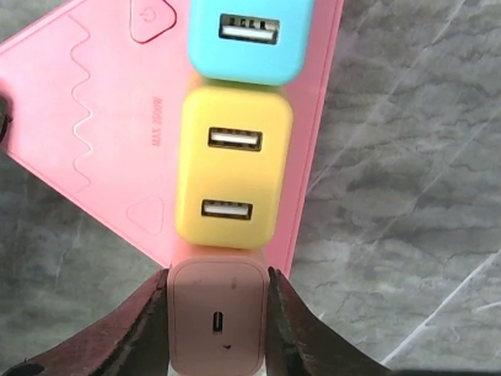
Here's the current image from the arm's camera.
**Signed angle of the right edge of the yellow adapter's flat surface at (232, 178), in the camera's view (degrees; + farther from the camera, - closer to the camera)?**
-6

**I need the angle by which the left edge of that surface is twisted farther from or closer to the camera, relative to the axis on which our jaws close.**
5 degrees farther.

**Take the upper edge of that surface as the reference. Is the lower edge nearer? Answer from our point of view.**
No.

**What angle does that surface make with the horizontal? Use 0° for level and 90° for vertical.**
6 degrees.

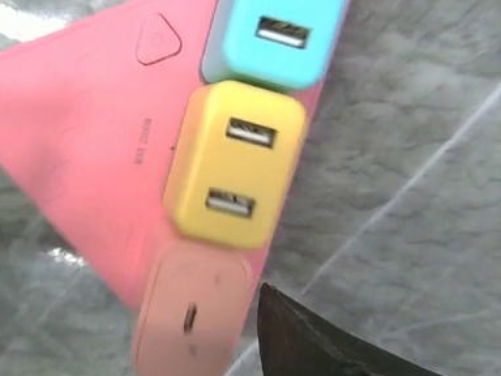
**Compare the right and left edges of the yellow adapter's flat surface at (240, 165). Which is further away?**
Right.

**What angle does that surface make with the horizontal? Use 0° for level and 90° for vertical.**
9 degrees.

